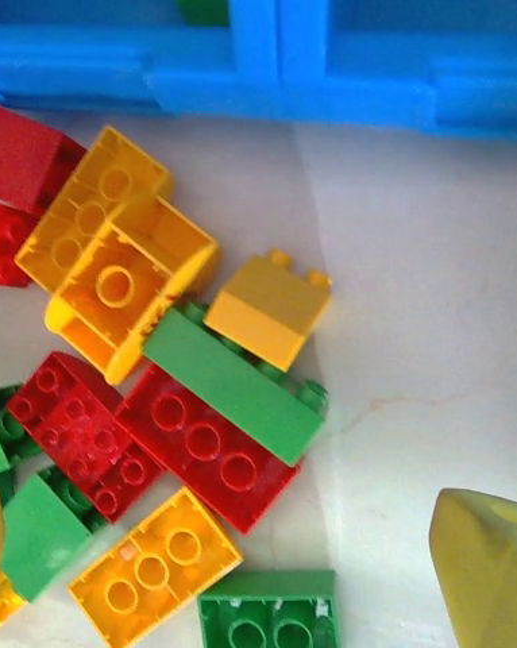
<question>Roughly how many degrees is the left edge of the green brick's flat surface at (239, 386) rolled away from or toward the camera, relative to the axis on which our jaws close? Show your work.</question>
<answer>Normal (right, down, forward): [-0.17, 0.01, -0.99]
Line between the fingertips: [1.00, 0.01, 0.08]
Result: away from the camera by 14 degrees</answer>
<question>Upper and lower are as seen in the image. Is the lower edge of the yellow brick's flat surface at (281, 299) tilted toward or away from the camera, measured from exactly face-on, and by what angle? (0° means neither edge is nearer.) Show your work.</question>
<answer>Normal (right, down, forward): [0.19, -0.61, -0.77]
Result: toward the camera by 42 degrees</answer>
